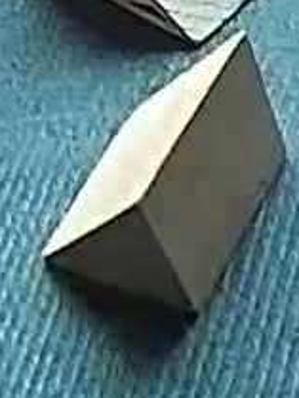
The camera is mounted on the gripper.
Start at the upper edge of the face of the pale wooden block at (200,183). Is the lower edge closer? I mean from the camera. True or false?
false
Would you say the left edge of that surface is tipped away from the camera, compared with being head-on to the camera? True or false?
false
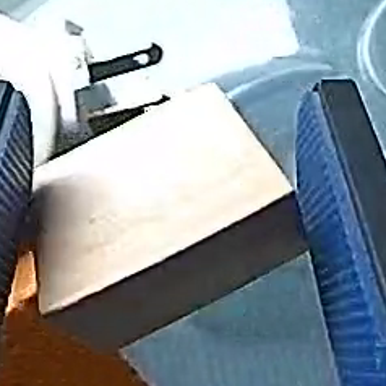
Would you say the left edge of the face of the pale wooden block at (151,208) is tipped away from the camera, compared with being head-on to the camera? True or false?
true
